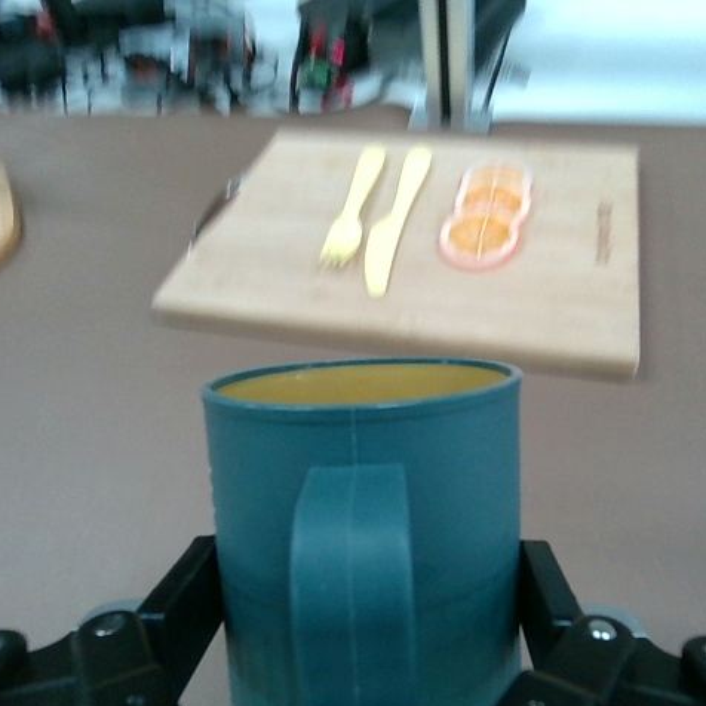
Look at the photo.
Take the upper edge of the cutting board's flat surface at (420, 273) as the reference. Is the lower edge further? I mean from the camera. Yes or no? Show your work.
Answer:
Normal (right, down, forward): [-0.16, -0.65, -0.74]
Result: no
